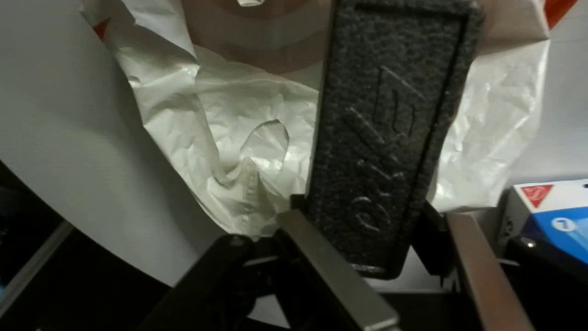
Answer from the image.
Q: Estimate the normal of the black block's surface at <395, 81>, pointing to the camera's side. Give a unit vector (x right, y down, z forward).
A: (-0.09, 0.48, -0.87)
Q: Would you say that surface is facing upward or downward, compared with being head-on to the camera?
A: down
